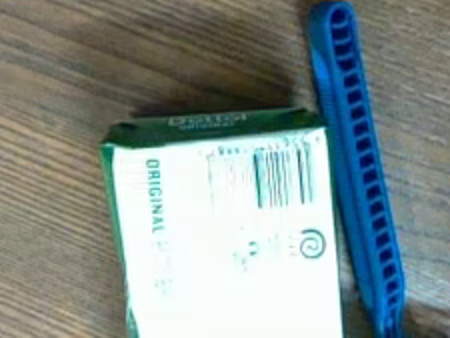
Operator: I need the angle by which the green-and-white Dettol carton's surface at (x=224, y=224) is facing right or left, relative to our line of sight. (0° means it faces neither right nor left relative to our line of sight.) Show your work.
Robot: Normal (right, down, forward): x=0.12, y=0.27, z=-0.95
Result: 7° right.
